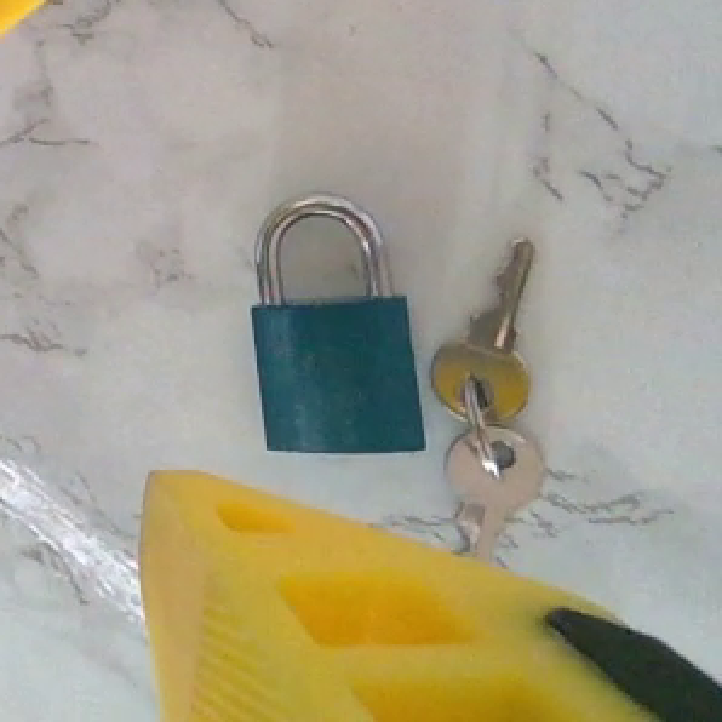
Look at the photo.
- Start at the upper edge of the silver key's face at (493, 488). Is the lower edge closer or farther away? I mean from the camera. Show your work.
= Normal (right, down, forward): x=-0.01, y=0.22, z=-0.97
Result: farther away
